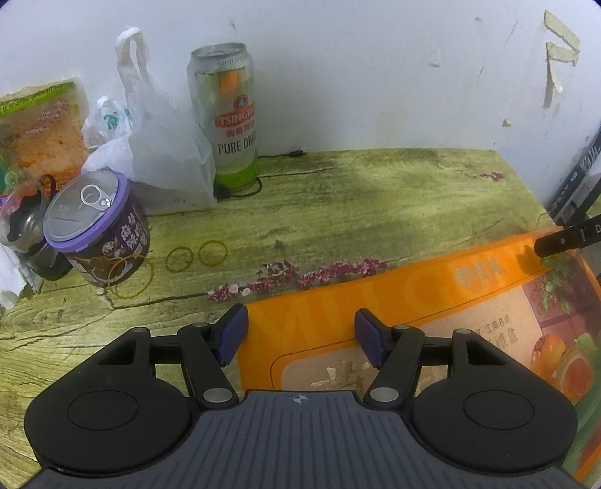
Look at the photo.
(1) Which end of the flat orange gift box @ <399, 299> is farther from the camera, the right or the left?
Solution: the right end
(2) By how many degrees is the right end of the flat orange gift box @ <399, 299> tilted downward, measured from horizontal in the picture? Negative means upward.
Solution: -17
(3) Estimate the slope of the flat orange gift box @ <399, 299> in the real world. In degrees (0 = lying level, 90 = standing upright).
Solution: 5°
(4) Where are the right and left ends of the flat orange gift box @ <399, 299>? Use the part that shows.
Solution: <560, 239> and <229, 340>
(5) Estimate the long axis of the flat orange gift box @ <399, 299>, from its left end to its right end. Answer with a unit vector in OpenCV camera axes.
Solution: (0.95, -0.15, 0.27)
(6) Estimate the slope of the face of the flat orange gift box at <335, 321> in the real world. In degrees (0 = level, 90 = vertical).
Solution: 3°
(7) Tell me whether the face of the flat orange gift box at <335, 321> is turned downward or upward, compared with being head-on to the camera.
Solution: upward
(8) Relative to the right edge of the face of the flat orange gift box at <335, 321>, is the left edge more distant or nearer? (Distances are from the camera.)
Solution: nearer
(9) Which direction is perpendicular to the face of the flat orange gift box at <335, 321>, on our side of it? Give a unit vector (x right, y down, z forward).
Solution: (0.10, -0.58, -0.81)
